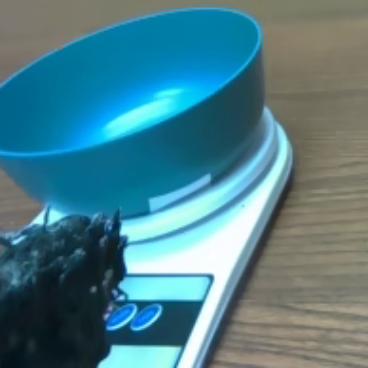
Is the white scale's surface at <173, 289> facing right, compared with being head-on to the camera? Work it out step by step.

Normal (right, down, forward): x=-0.35, y=-0.71, z=-0.61
Result: Nope

